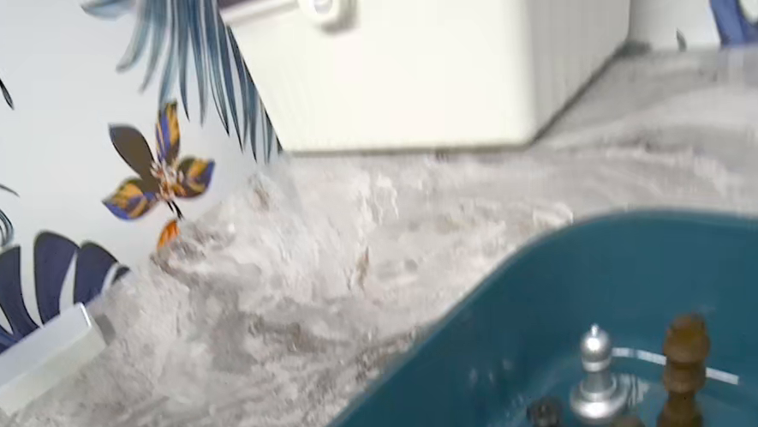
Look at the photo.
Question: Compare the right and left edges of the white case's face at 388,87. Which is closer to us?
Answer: right

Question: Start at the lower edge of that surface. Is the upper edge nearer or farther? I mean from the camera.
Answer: nearer

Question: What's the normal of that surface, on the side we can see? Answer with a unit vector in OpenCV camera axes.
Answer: (-0.54, 0.58, -0.62)

